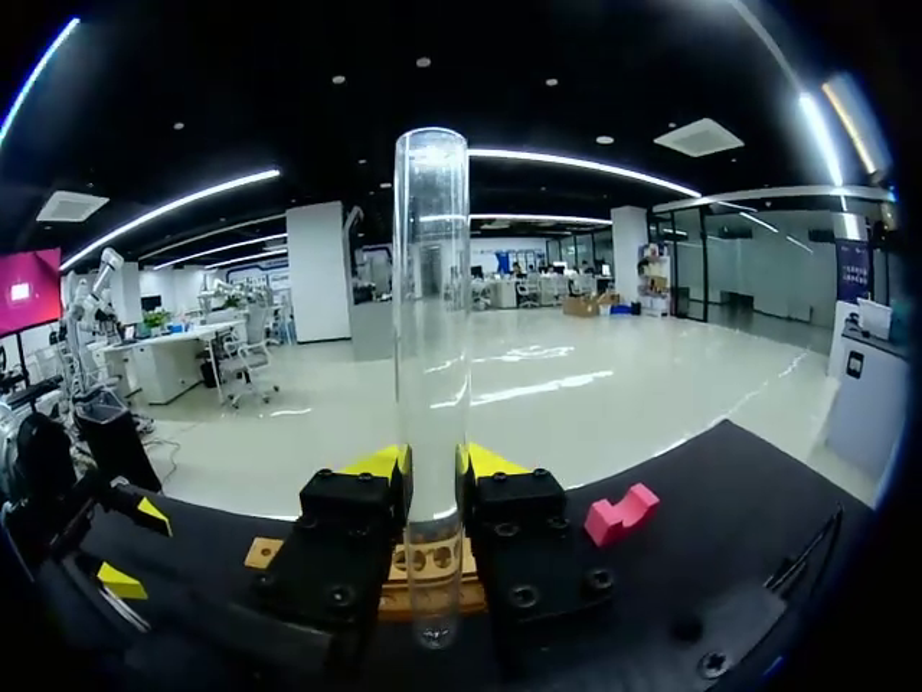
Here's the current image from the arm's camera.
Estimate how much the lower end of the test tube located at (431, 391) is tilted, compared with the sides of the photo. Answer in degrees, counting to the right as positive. 1
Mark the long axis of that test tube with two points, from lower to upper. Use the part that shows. (439, 648) and (430, 128)
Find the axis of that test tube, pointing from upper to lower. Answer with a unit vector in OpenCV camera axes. [0.01, 1.00, 0.05]
